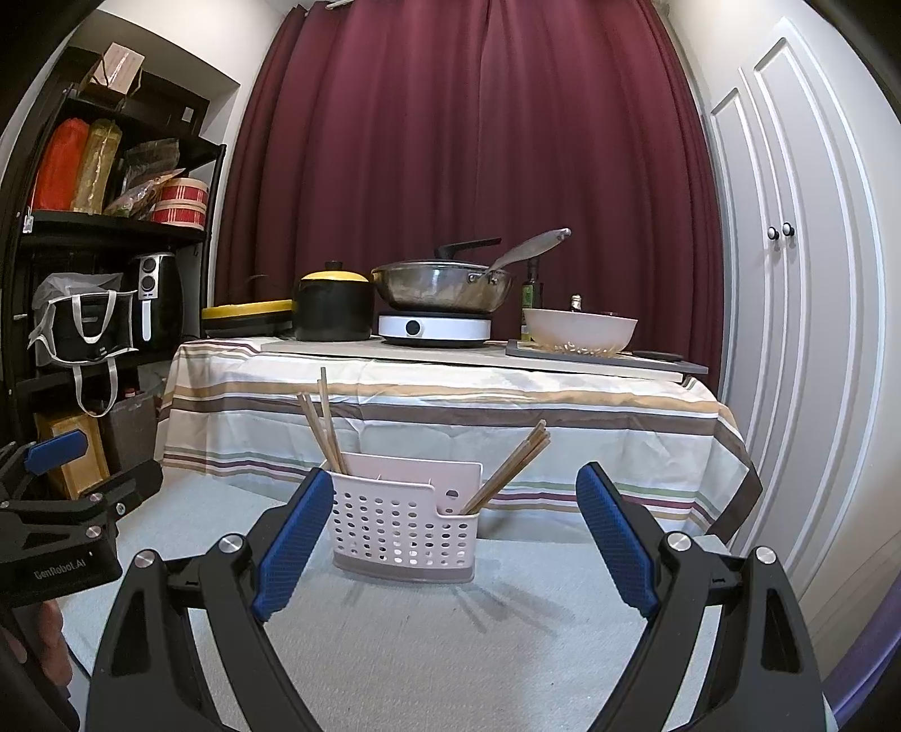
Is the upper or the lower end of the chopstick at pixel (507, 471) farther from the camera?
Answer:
lower
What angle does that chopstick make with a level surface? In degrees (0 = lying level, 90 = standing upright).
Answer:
56°
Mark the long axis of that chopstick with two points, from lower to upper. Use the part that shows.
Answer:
(463, 516) and (550, 426)
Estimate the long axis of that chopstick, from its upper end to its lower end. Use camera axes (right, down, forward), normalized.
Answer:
(-0.46, 0.75, 0.48)
